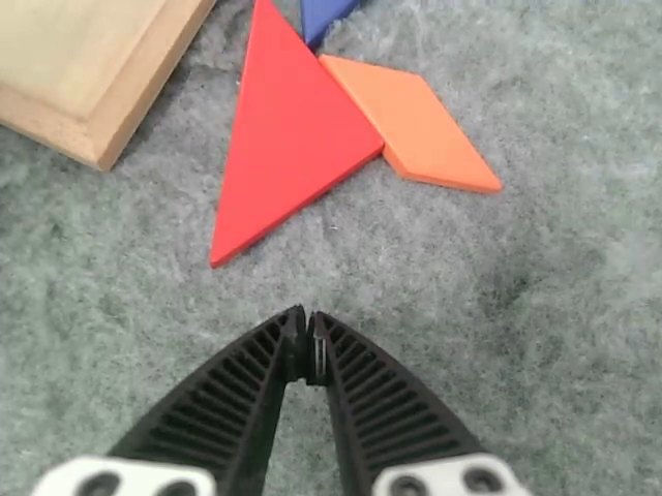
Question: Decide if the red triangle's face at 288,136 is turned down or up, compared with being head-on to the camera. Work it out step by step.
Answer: Normal (right, down, forward): (0.17, -0.19, -0.97)
Result: Up.

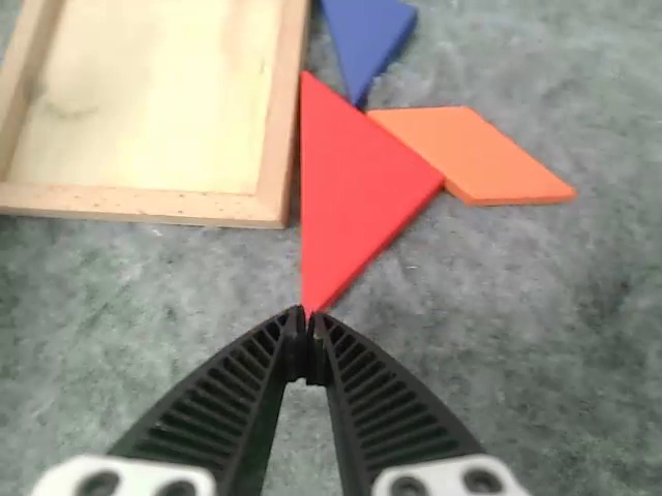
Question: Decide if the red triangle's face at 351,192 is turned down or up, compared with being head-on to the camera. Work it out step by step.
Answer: Normal (right, down, forward): (-0.07, -0.29, -0.95)
Result: Up.

